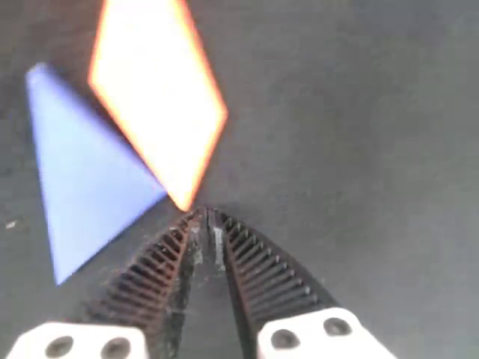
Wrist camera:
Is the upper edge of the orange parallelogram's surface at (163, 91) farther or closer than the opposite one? closer
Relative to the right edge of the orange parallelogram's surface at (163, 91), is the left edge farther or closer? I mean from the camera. closer
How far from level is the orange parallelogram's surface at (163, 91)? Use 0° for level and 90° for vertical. 1°
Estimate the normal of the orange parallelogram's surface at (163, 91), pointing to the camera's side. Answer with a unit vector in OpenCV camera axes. x=0.34, y=0.40, z=-0.85
